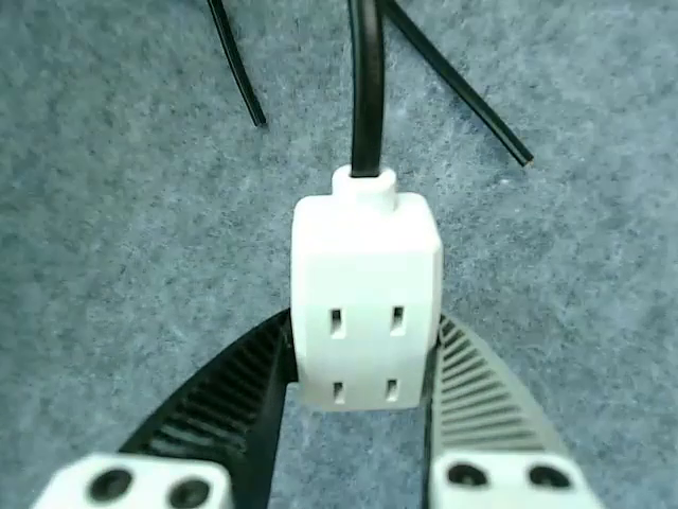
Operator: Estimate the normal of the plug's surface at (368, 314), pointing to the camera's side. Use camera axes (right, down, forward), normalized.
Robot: (-0.03, 0.42, -0.90)
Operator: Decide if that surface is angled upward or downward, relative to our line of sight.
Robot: Down
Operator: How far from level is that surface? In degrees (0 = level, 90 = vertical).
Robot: 16 degrees
